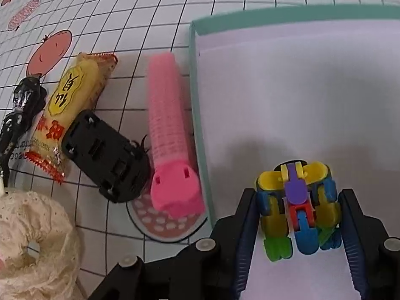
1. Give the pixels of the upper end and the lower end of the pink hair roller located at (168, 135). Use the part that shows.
(164, 52) and (181, 217)
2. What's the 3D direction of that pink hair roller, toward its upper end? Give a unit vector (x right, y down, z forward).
[-0.16, -0.89, 0.43]
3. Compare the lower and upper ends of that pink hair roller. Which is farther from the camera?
Upper
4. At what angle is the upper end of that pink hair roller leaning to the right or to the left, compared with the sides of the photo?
6 degrees left
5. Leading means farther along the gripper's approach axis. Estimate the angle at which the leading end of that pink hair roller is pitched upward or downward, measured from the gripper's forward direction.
49 degrees up
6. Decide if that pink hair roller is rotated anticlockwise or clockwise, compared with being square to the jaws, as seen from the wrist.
Anticlockwise
